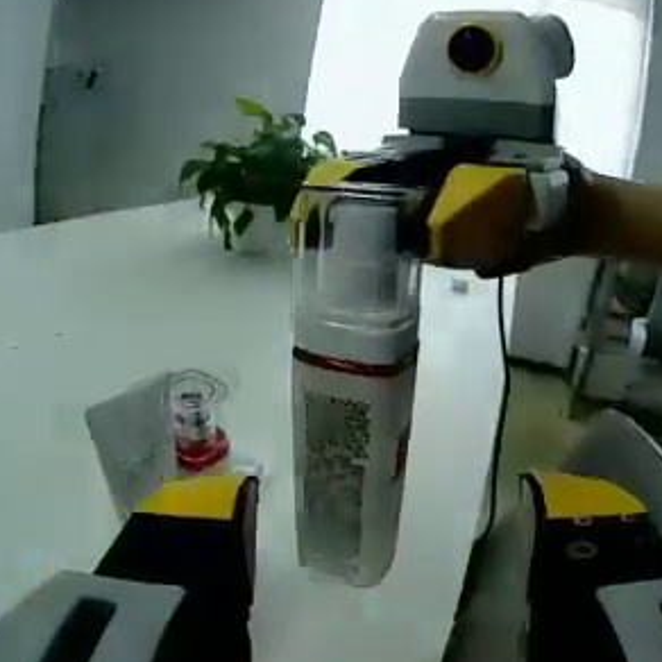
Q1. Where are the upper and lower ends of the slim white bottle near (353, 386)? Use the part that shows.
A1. (356, 184) and (354, 585)

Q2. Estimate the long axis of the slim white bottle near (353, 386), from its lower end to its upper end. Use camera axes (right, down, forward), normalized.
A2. (0.00, -0.95, -0.32)

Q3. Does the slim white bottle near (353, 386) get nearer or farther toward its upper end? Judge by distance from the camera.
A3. nearer

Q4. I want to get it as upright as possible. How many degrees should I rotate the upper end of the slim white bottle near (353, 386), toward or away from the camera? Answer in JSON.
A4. {"turn": "toward", "degrees": 4}

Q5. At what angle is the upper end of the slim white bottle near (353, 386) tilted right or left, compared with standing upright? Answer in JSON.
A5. {"direction": "left", "degrees": 7}

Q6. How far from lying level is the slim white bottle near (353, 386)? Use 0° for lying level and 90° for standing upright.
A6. 81°

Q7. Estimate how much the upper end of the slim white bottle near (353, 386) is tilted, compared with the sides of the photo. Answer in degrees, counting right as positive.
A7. 0

